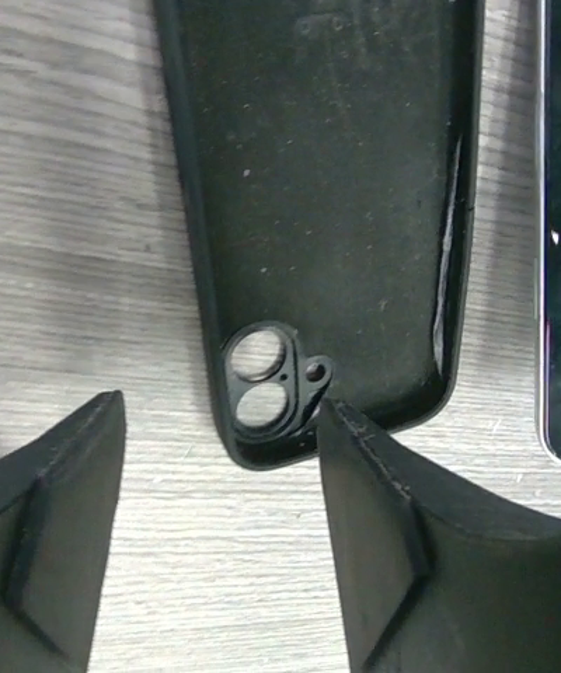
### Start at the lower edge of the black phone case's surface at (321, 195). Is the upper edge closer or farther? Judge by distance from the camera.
closer

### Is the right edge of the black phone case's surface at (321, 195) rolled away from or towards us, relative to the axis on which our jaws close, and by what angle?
15° away

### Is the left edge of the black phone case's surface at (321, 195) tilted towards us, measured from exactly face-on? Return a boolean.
true

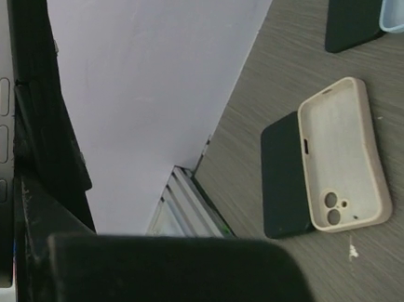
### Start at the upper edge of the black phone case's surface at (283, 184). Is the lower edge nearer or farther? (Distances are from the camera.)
nearer

